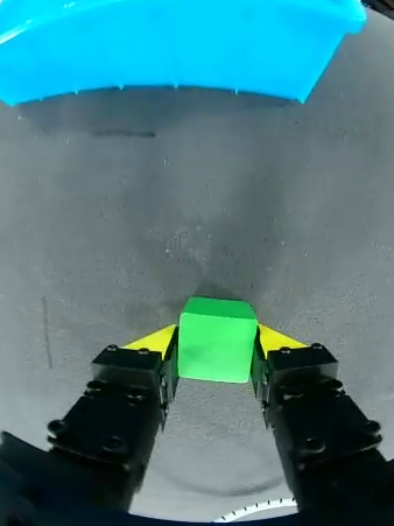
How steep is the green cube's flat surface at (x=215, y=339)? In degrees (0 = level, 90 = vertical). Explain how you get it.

Normal (right, down, forward): x=-0.10, y=0.20, z=-0.97
Up: x=-0.11, y=0.08, z=-0.99
Result: 7°.

